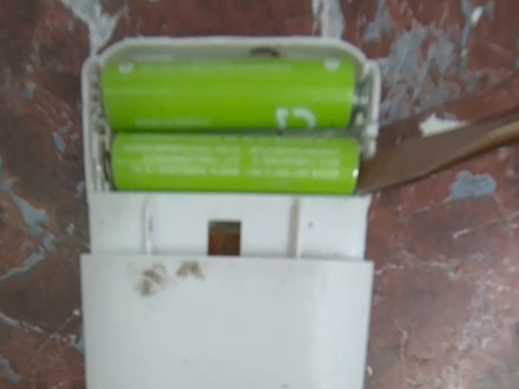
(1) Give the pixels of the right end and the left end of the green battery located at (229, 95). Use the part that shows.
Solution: (356, 92) and (103, 98)
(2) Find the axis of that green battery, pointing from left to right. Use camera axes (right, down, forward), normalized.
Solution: x=1.00, y=0.01, z=0.01
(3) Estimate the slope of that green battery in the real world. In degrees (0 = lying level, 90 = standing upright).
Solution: 0 degrees
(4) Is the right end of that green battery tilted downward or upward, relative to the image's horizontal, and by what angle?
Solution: 1 degree up
